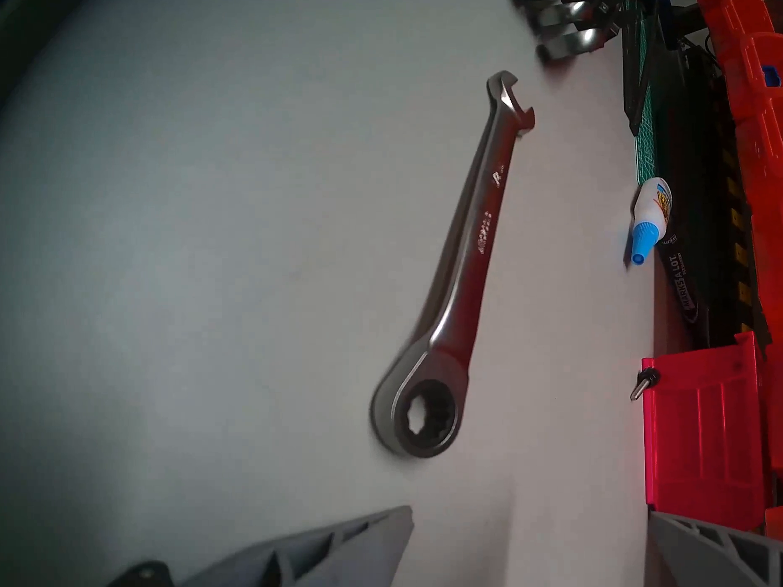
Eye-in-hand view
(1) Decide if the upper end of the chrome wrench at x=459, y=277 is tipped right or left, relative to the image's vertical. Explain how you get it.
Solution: Ends: upper x=520, y=76; lower x=411, y=456
Result: right
